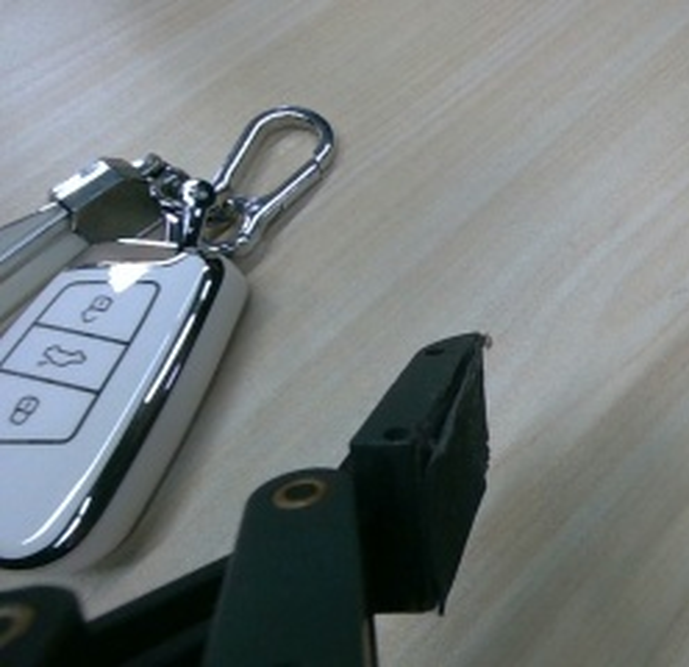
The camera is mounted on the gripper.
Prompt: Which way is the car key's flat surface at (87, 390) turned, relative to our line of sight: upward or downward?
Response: Upward.

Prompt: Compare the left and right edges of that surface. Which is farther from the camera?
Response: The left edge.

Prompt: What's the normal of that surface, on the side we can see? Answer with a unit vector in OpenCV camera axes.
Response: [-0.29, -0.38, -0.88]

